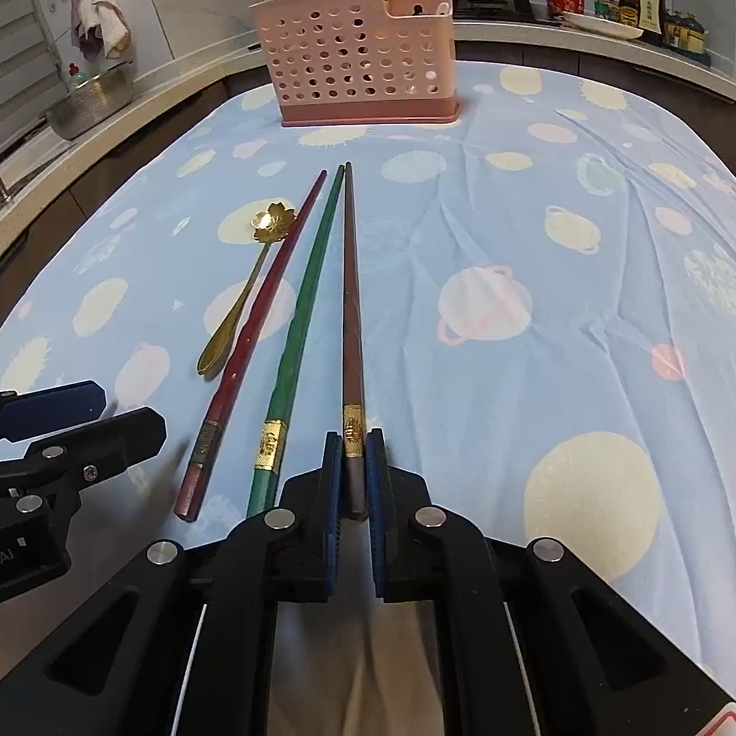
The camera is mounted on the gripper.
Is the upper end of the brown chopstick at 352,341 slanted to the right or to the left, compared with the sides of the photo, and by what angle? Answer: Left by 1°
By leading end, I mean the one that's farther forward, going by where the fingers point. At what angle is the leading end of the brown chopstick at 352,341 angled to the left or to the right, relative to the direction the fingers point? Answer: Left by 2°
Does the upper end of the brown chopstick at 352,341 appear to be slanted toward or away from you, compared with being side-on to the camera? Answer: Away
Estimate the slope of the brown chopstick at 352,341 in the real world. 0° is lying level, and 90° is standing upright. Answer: 2°
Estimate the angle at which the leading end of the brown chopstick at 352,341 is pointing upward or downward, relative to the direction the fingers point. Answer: Up by 36°
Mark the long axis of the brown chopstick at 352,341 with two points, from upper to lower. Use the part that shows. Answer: 348,163 and 356,520
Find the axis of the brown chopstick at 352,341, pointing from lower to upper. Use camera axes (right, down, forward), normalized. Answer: (-0.04, -0.81, 0.59)
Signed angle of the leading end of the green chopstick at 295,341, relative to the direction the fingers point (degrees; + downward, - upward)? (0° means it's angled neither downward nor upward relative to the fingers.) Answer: -39
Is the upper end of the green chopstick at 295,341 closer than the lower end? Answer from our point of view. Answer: No
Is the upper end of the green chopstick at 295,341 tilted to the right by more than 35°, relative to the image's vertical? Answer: No
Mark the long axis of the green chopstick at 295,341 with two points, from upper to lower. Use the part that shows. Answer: 343,165 and 258,519
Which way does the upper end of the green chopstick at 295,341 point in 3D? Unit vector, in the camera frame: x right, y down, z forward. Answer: (0.08, -0.82, 0.56)
